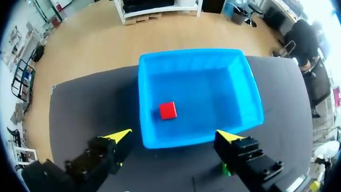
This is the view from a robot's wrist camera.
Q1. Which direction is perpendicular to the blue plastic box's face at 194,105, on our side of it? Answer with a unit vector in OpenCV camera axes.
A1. [0.00, -0.28, -0.96]

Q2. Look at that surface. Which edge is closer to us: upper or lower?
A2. the lower edge

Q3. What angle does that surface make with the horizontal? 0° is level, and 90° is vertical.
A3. 1 degree

